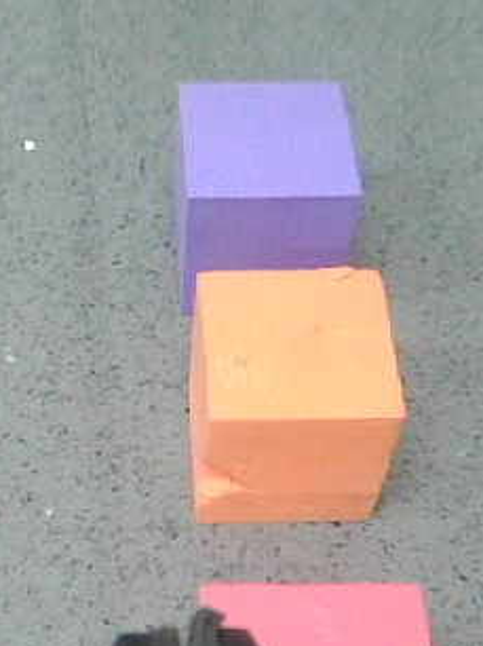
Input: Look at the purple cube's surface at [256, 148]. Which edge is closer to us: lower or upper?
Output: the lower edge
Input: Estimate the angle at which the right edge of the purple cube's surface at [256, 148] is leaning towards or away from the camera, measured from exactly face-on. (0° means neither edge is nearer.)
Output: 6 degrees away from the camera
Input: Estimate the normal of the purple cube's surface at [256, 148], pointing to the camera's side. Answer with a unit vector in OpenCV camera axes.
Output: (0.07, -0.65, -0.76)
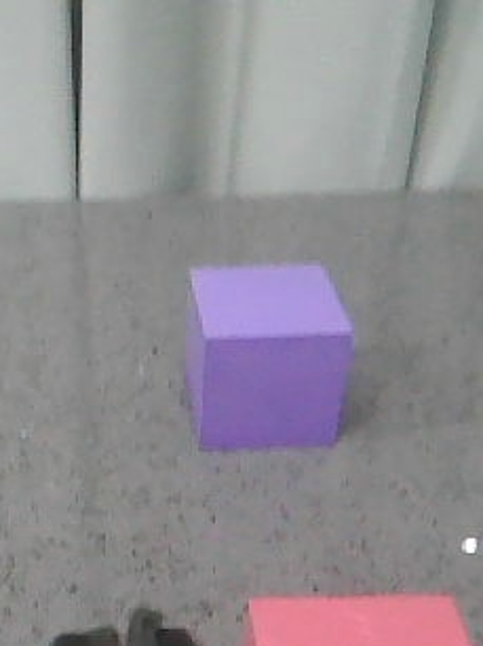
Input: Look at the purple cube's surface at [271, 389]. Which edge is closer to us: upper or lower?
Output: the upper edge
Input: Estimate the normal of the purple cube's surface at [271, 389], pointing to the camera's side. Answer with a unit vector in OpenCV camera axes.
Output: (0.13, 0.53, -0.84)
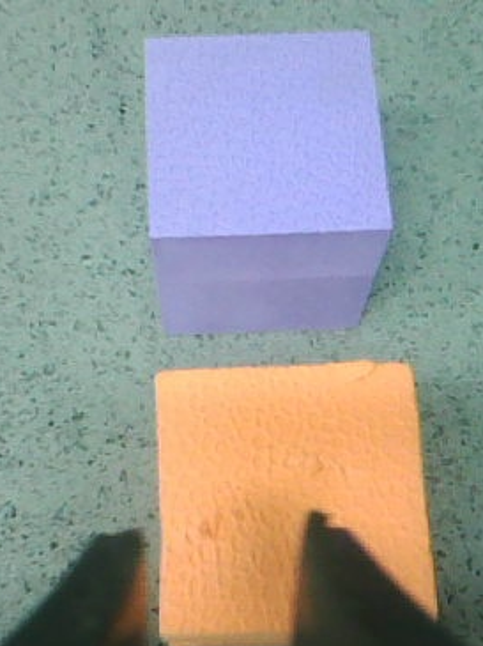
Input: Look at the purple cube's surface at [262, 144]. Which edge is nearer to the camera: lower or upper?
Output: the lower edge
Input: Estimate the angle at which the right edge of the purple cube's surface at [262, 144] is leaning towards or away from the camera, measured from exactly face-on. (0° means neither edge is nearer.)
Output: 2 degrees away from the camera
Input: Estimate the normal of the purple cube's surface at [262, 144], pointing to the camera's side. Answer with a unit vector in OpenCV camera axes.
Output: (0.00, -0.40, -0.92)
